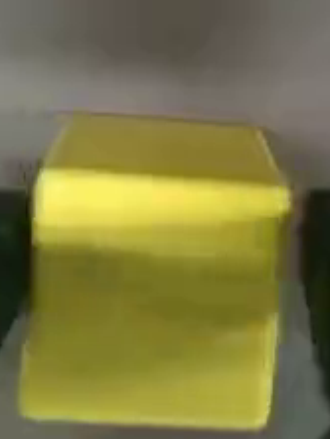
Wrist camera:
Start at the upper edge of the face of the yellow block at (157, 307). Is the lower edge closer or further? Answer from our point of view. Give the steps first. Normal (right, down, forward): [0.00, 0.34, -0.94]
Result: further
